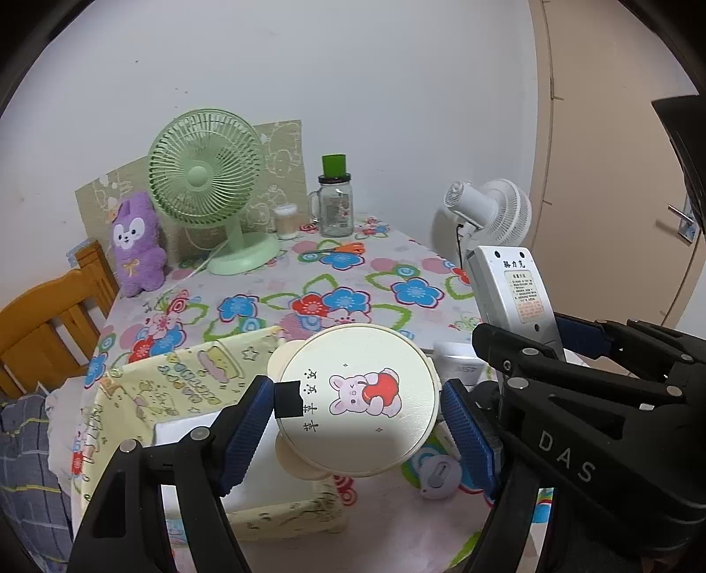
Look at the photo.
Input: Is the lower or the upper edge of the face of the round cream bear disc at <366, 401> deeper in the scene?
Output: upper
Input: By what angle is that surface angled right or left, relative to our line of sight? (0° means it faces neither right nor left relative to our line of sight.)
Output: 1° left
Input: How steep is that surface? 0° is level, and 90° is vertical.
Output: 17°
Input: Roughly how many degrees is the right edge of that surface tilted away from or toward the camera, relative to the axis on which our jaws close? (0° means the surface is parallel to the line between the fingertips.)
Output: 4° toward
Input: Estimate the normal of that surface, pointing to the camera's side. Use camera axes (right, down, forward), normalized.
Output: [-0.06, -0.64, -0.77]
